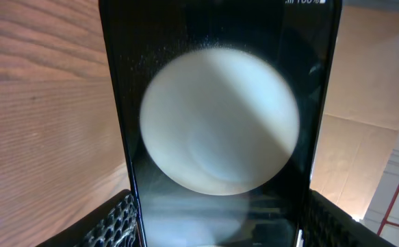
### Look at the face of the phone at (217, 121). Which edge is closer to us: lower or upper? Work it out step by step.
Normal (right, down, forward): [-0.09, 0.34, -0.94]
Result: upper

